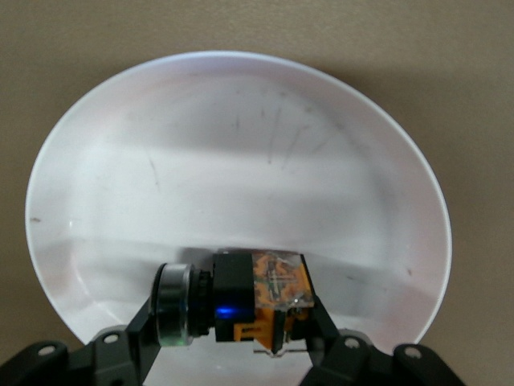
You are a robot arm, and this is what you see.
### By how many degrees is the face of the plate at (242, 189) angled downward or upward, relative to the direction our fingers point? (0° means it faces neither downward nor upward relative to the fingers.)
16° down

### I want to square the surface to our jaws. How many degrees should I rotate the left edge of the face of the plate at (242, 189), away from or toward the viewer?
turn it 5° toward the viewer

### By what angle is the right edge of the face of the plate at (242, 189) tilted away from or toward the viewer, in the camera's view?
8° toward

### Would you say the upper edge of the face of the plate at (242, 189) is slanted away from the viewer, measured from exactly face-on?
no

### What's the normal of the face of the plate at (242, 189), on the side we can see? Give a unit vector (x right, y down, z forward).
x=-0.08, y=0.38, z=-0.92

